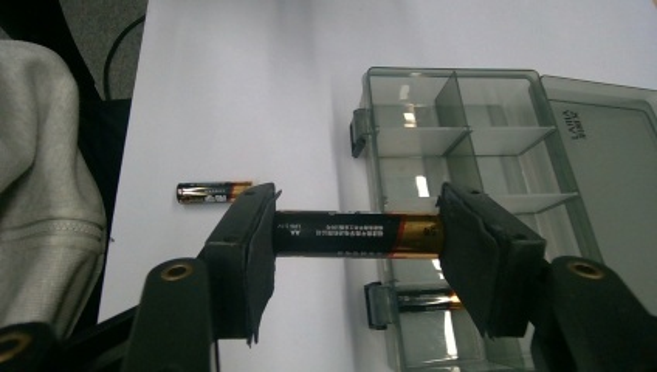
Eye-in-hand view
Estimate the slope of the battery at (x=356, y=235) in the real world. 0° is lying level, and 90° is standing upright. 5 degrees
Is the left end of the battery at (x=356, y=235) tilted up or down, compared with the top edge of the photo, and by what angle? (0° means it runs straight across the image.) 3 degrees up
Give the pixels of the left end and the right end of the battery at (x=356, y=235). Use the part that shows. (x=273, y=231) and (x=442, y=239)
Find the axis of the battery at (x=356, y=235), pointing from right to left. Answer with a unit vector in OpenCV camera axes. [-1.00, -0.04, 0.02]
